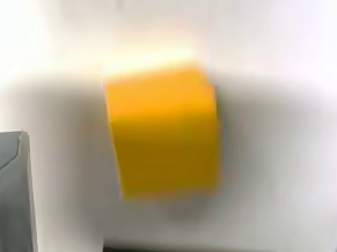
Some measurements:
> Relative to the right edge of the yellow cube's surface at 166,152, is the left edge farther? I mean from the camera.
No.
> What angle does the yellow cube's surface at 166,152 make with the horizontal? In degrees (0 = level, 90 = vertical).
1°.
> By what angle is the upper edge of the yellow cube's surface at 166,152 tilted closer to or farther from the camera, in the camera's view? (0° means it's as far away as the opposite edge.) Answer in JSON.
{"direction": "closer", "degrees": 31}
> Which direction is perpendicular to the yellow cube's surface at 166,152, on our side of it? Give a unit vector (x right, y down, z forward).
x=0.18, y=0.46, z=-0.87
